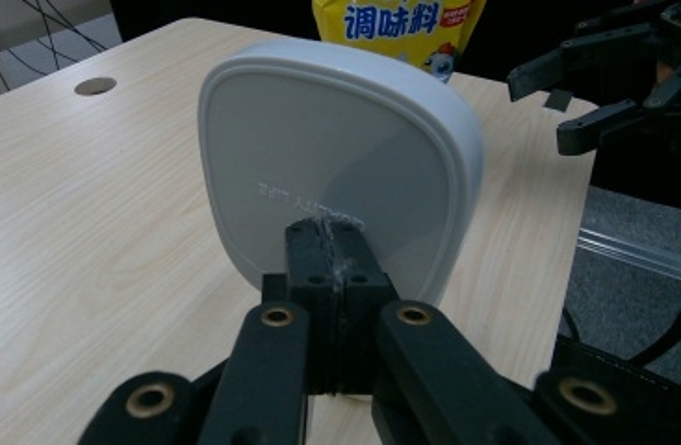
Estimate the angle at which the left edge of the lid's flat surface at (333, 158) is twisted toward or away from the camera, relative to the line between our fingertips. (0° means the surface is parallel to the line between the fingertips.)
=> 29° away from the camera
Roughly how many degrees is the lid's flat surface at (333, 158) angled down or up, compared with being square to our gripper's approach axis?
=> 18° down
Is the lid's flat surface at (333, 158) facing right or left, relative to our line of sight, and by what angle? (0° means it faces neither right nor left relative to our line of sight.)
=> 26° left
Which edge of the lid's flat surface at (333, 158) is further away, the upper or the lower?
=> the lower edge
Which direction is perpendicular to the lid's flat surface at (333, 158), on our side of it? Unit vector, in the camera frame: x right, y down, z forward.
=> x=-0.39, y=0.50, z=-0.77
